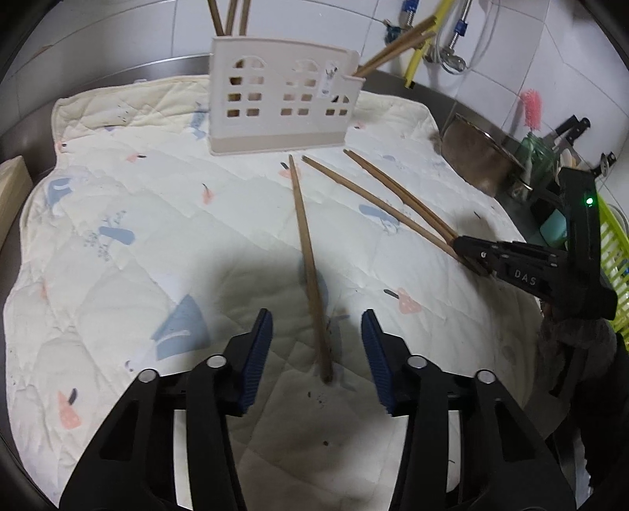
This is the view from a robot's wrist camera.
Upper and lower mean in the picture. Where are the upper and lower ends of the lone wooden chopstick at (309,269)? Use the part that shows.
(291,154) and (329,383)

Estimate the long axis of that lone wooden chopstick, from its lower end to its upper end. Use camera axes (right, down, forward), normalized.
(-0.15, -0.80, 0.58)

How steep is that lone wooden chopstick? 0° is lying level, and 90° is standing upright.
1°

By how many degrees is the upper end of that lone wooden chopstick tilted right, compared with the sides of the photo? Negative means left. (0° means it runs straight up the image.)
-9

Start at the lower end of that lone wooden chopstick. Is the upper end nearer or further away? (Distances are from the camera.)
further away

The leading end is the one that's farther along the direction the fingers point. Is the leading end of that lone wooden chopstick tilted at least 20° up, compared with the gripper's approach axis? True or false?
true

